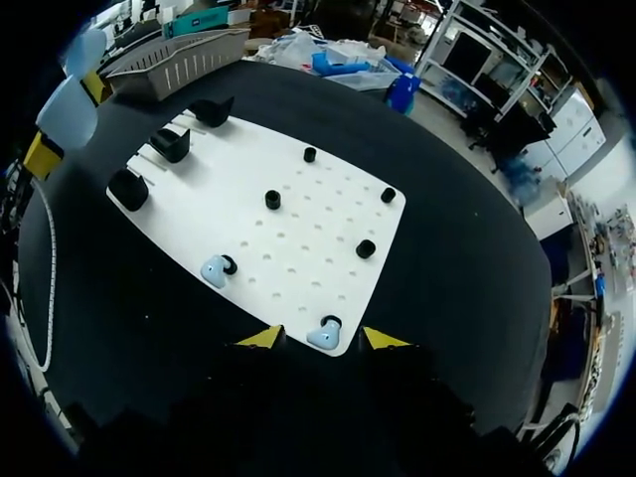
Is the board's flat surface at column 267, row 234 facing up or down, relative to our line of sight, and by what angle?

24 degrees up.

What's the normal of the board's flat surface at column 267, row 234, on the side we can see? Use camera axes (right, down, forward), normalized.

[0.15, -0.39, -0.91]

